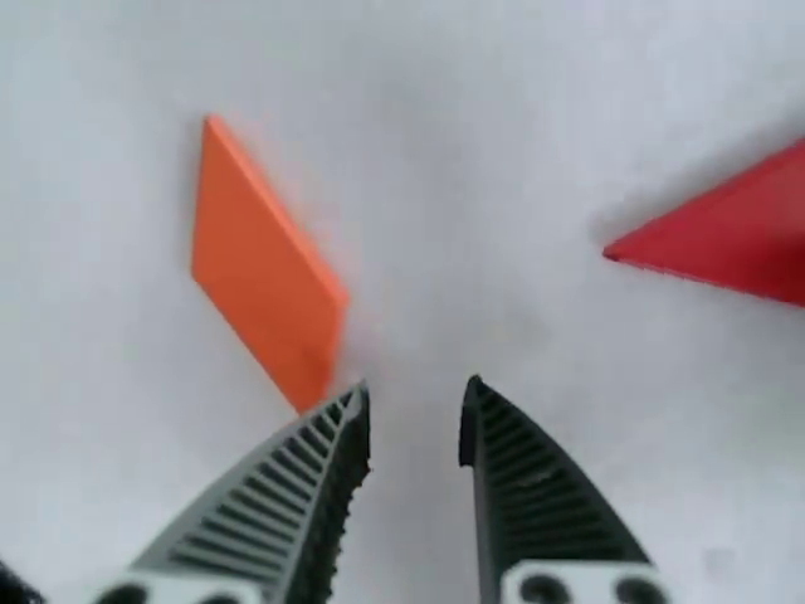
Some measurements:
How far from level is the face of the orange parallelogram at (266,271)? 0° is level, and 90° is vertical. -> 7 degrees.
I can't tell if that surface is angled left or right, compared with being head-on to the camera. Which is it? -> Left.
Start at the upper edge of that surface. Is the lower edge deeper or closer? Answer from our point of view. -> Deeper.
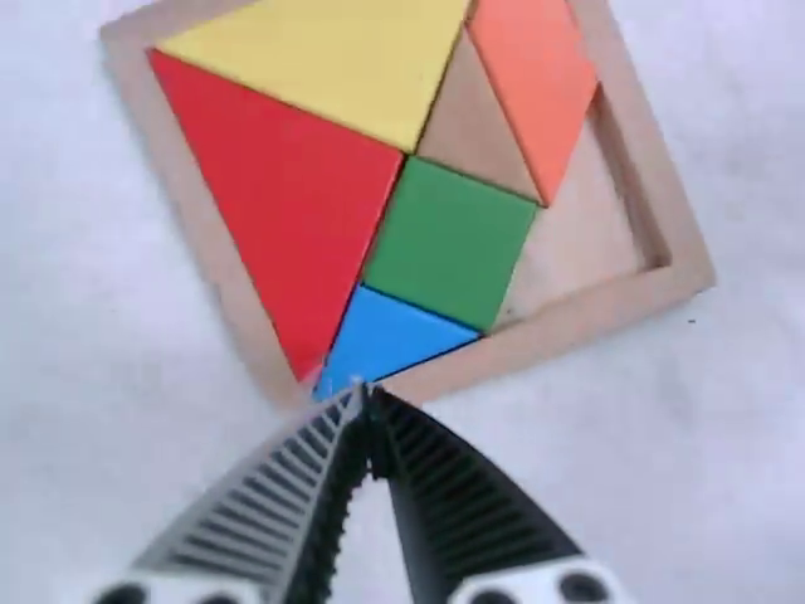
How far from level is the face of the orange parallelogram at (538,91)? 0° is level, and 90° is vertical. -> 2 degrees.
